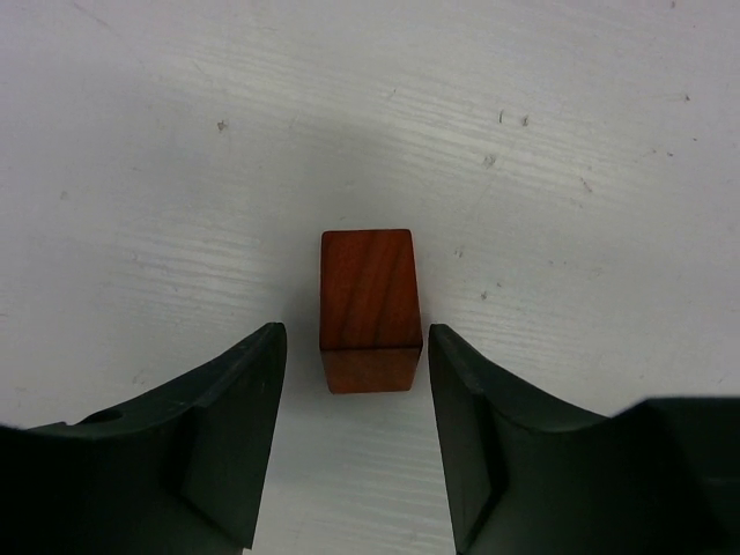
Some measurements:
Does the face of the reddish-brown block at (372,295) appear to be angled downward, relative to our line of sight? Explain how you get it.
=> Normal (right, down, forward): (0.05, -0.22, -0.97)
Result: no
